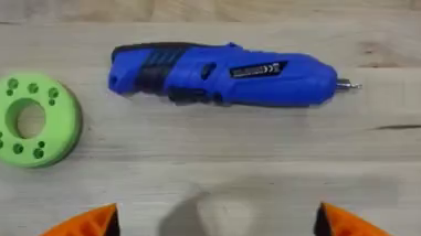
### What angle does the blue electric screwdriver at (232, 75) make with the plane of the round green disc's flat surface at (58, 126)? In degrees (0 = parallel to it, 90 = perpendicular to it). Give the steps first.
Ends: left (108, 66); right (359, 85)
Axis, right to left (right, down, forward): (-1.00, -0.08, 0.04)
Other normal: (-0.01, -0.22, -0.98)
Result: 1 degree

